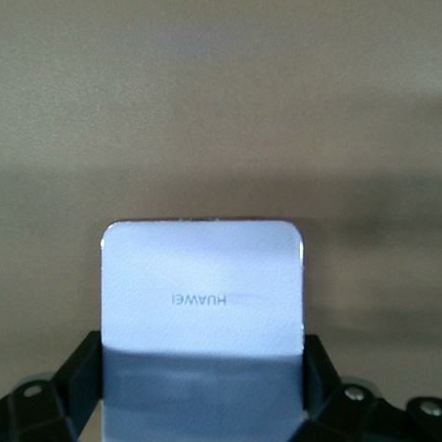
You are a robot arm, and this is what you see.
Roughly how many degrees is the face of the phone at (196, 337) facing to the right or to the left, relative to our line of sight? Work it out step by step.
Normal (right, down, forward): [-0.05, -0.02, -1.00]
Result: 7° to the left

